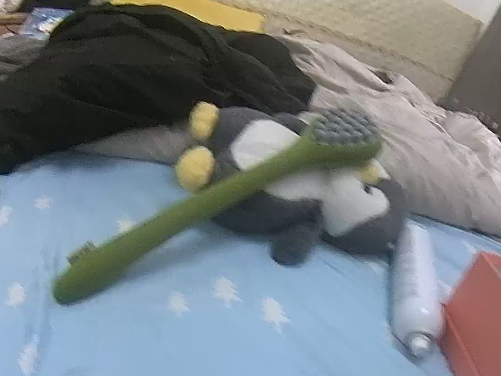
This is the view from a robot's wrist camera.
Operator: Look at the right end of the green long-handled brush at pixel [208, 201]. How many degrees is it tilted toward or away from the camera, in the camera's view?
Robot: 29 degrees away
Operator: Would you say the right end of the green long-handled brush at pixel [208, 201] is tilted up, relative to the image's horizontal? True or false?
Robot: True
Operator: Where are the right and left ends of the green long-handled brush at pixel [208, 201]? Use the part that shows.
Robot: [375, 125] and [53, 296]
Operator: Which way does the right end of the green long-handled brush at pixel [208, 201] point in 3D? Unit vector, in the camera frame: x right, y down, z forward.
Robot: (0.78, -0.39, 0.49)
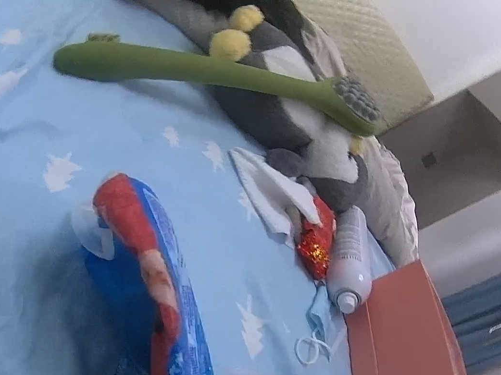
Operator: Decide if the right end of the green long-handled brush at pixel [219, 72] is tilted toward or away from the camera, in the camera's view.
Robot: Away
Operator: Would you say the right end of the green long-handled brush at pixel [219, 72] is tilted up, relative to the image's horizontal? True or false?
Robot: False
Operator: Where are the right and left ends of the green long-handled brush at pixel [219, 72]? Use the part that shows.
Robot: [380, 115] and [53, 62]
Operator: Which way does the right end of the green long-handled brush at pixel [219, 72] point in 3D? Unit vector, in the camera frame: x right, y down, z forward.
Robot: (0.73, -0.05, 0.68)
